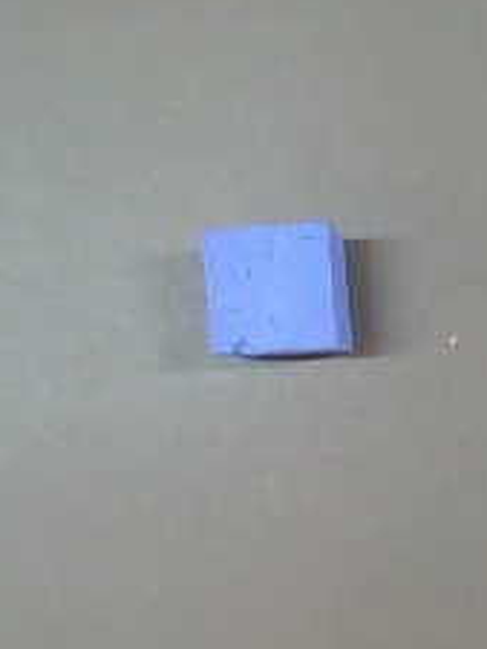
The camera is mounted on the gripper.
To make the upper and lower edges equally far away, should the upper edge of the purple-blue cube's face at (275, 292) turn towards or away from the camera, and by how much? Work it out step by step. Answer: Normal (right, down, forward): [-0.22, -0.06, -0.97]
Result: Turn it 5° towards the camera.
